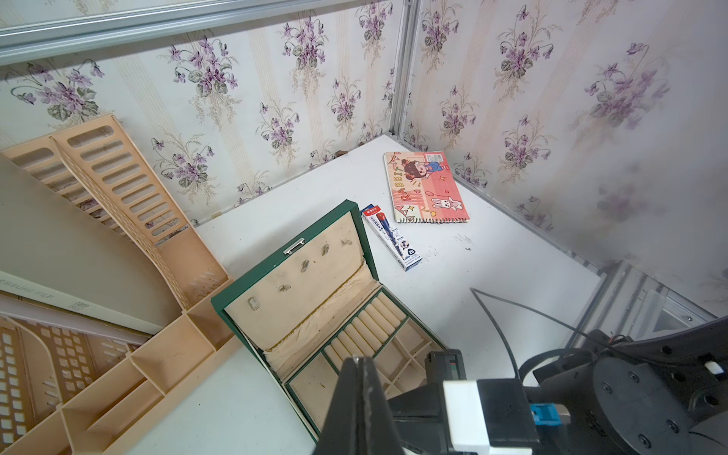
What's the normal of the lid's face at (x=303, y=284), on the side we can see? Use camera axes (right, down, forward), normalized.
(0.68, 0.31, -0.66)
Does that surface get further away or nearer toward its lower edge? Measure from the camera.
Further away.
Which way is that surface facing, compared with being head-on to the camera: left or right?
Right.
